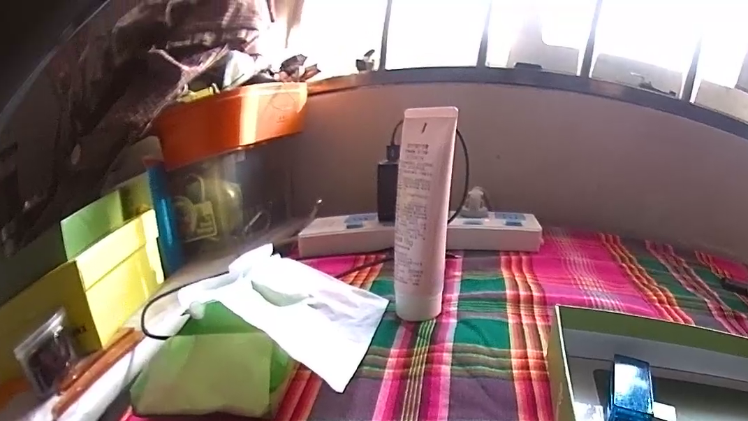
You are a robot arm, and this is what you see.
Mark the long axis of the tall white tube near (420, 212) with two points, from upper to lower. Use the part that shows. (429, 106) and (418, 320)
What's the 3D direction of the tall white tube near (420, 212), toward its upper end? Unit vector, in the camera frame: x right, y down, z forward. [-0.03, -0.99, -0.14]
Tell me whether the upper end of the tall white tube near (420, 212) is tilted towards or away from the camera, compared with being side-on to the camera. towards the camera
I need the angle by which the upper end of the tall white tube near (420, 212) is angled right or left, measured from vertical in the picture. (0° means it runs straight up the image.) right by 3 degrees
